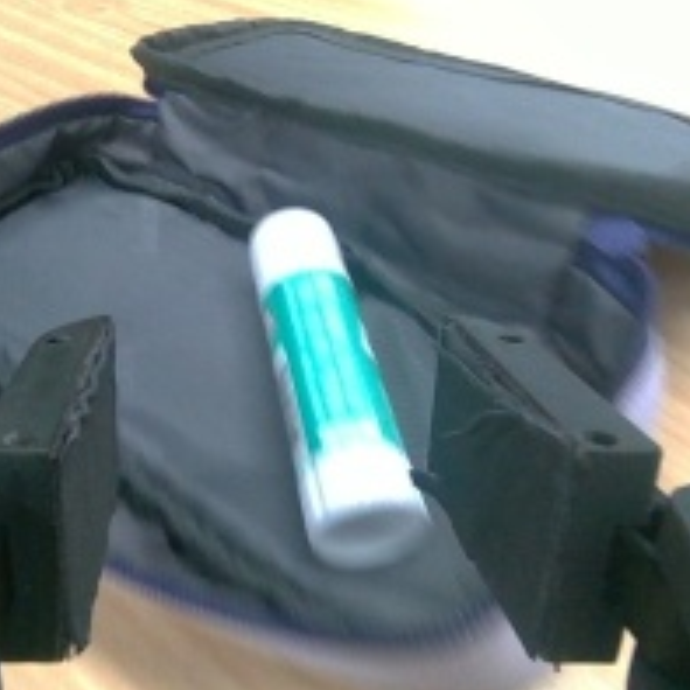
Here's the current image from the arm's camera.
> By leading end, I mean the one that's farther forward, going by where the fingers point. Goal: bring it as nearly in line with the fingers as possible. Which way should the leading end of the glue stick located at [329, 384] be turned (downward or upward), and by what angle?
Turn it 30 degrees downward.
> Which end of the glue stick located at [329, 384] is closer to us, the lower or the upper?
The lower end.
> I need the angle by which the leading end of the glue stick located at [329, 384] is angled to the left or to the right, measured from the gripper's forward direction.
6 degrees to the left.
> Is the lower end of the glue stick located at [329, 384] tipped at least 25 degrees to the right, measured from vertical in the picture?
Nope.
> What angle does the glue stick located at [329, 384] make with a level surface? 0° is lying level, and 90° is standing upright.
1 degree.
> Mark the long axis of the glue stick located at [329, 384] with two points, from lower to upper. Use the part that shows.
[374, 569] and [285, 207]
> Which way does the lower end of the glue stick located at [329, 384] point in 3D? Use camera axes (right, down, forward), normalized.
[0.20, 0.74, -0.64]
